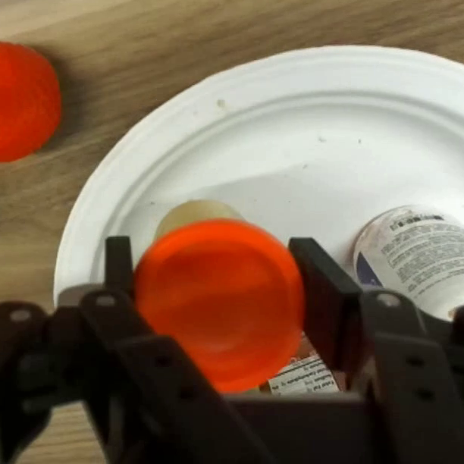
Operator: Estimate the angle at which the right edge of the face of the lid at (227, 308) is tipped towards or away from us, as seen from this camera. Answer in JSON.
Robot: {"direction": "away", "degrees": 5}
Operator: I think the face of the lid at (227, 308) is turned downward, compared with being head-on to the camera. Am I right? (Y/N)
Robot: Y
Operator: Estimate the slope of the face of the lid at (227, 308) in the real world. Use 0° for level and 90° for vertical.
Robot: 15 degrees
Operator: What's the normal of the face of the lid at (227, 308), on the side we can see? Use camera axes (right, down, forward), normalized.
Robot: (0.10, 0.22, -0.97)
